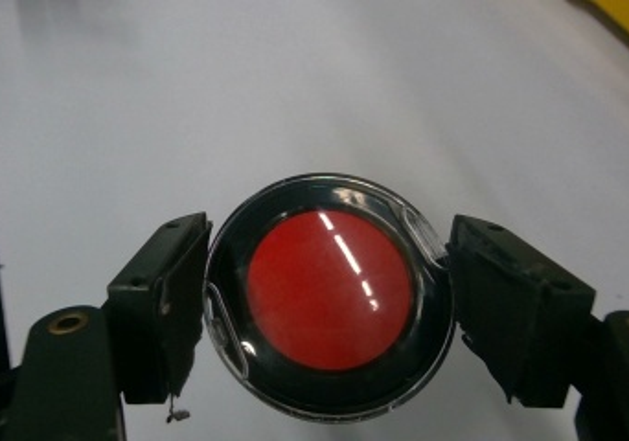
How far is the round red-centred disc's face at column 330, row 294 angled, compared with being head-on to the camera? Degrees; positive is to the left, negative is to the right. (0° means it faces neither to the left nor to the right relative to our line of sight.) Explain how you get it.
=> Normal (right, down, forward): x=0.02, y=-0.47, z=-0.88
Result: -3
